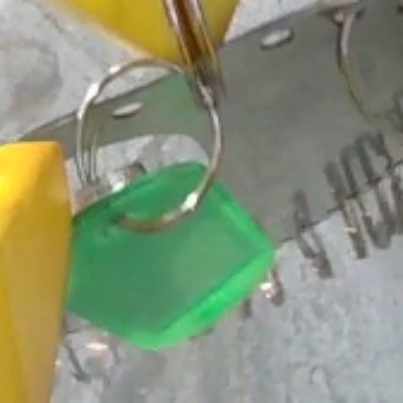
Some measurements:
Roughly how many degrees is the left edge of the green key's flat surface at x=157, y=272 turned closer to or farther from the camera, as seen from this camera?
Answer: closer to the camera by 3°
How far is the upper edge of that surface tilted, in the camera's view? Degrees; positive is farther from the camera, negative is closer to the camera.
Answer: -23
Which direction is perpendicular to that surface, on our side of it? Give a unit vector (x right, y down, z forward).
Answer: [0.10, 0.33, -0.94]
